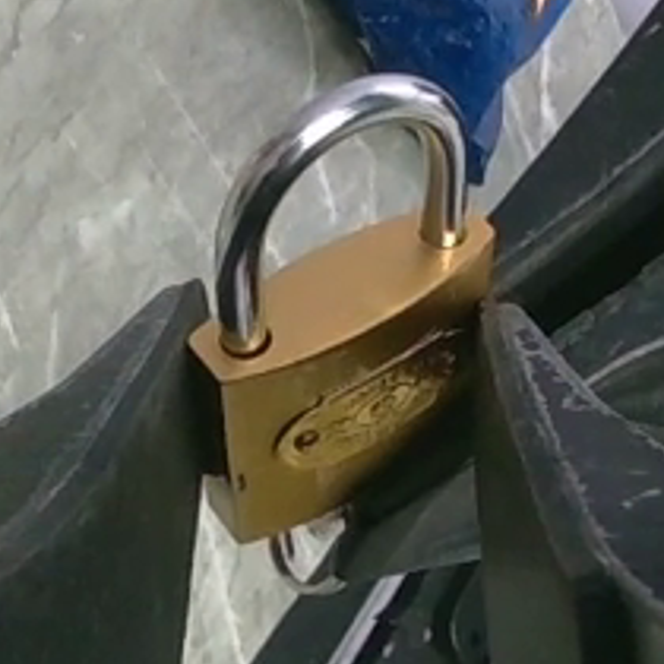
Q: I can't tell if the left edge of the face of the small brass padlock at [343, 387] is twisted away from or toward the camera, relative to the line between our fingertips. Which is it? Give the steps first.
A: Normal (right, down, forward): [0.55, 0.56, -0.62]
Line between the fingertips: [1.00, 0.02, -0.06]
Result: toward
